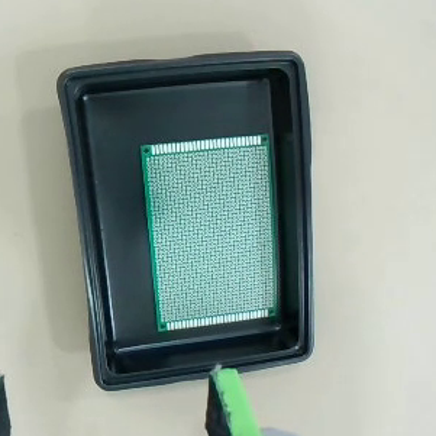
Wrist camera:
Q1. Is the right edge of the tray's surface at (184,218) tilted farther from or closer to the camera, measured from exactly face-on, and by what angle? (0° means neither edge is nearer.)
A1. 10° farther.

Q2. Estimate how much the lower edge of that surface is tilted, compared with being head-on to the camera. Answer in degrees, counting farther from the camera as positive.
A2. 13

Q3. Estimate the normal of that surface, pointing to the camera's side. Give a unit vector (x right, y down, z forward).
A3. (0.24, 0.21, -0.95)

